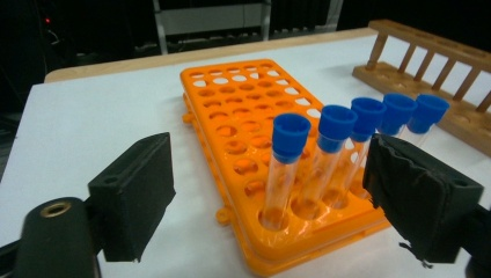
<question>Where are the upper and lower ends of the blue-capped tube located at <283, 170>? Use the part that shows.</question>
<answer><295, 114> and <270, 229></answer>
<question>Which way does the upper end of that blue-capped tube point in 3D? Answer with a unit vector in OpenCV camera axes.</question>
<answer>[0.04, -0.73, -0.68]</answer>
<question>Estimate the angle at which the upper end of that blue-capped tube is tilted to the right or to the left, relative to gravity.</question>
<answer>right by 1 degree</answer>
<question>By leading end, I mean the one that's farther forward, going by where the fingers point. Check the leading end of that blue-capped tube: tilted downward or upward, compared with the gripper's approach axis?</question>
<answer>down</answer>
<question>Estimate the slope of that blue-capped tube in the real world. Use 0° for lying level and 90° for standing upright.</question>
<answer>87 degrees</answer>
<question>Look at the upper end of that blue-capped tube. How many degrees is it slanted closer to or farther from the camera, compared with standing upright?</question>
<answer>closer by 3 degrees</answer>
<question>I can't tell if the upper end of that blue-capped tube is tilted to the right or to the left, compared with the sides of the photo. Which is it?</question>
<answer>right</answer>
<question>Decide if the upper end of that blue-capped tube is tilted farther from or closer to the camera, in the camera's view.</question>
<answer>closer</answer>
